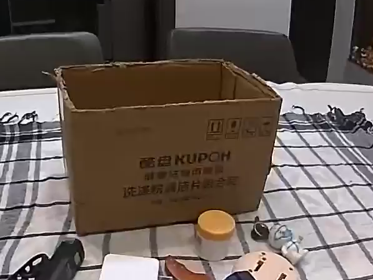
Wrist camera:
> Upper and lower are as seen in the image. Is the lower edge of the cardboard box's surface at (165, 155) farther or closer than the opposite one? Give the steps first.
Normal (right, down, forward): [0.34, 0.46, -0.82]
Result: farther
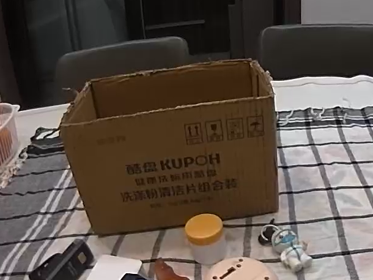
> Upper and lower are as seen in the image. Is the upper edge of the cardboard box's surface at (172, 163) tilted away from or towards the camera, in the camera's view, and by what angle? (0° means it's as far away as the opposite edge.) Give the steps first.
Normal (right, down, forward): [-0.02, 0.47, -0.88]
Result: 31° towards the camera
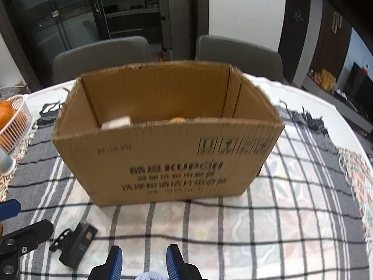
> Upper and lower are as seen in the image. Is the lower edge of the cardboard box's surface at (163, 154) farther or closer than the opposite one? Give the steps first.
Normal (right, down, forward): [0.16, 0.71, -0.69]
Result: farther
